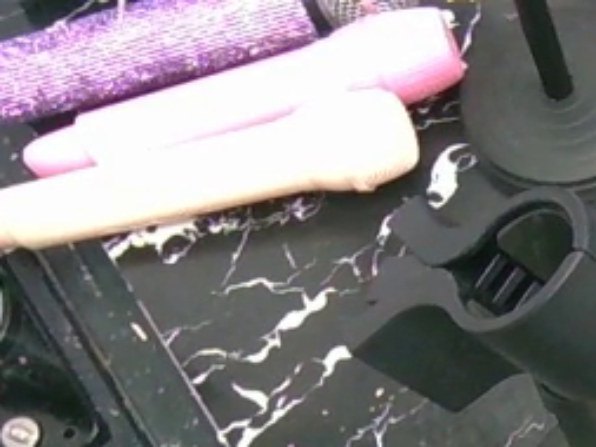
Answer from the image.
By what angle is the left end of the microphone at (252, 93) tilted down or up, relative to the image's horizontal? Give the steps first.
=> Ends: left (22, 157); right (454, 35)
Result: Down by 16 degrees
